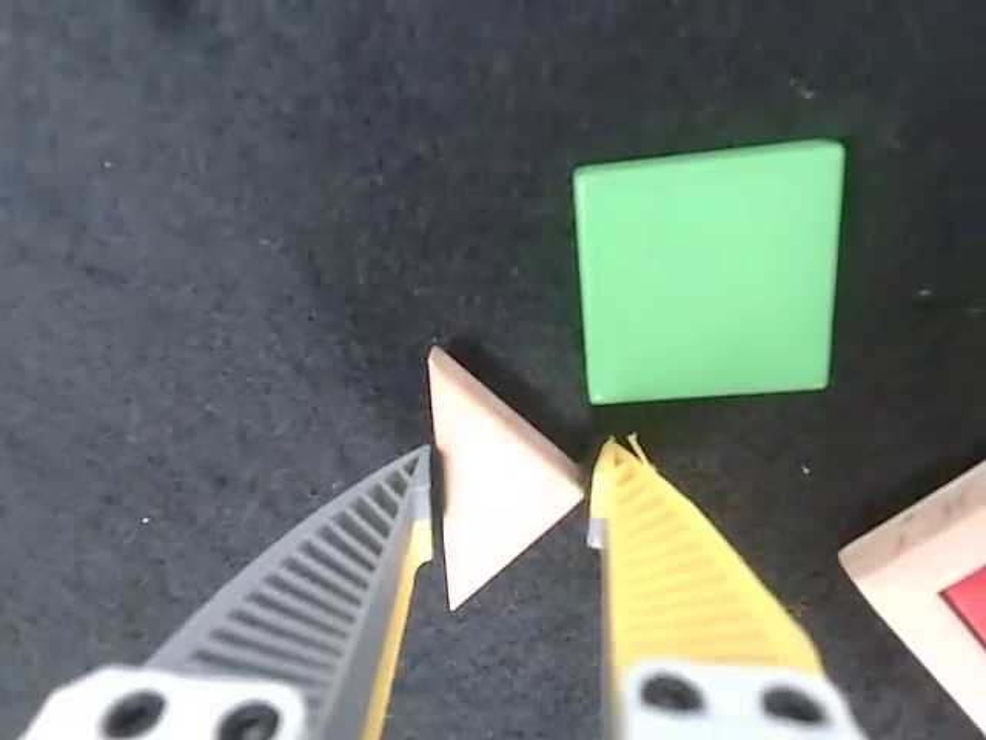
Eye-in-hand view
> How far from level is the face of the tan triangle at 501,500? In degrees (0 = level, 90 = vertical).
7°
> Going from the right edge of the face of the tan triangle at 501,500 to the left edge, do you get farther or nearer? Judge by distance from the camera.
farther
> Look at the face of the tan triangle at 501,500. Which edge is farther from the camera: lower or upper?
lower
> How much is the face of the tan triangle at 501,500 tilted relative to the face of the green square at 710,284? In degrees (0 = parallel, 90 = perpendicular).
7°
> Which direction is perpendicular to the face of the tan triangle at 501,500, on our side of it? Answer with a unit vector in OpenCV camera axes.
x=-0.17, y=0.36, z=-0.92
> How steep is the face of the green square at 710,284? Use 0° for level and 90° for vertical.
3°
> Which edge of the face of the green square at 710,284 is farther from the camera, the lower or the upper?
lower
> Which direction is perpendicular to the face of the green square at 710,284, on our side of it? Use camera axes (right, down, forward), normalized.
x=-0.08, y=0.43, z=-0.90
